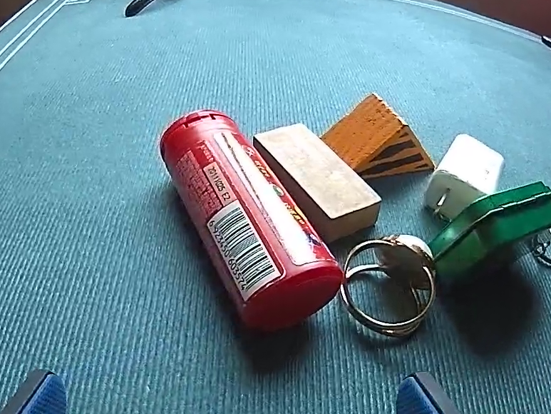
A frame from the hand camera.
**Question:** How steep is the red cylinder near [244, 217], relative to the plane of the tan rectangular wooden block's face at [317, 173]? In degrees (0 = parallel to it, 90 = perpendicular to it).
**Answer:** 2 deg.

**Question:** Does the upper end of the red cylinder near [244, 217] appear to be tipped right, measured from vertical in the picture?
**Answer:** No.

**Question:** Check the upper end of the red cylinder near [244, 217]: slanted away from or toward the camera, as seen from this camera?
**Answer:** Away.

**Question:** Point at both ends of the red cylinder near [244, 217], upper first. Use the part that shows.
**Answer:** [186, 114] and [301, 320]

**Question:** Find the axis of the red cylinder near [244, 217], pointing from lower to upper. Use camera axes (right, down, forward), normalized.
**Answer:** (-0.42, -0.68, 0.60)

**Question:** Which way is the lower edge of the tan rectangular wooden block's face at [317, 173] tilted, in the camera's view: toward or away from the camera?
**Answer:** Toward.

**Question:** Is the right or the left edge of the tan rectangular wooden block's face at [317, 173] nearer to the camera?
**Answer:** Left.

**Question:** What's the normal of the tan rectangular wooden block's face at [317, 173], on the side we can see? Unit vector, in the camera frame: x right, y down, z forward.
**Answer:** (0.10, -0.72, -0.68)

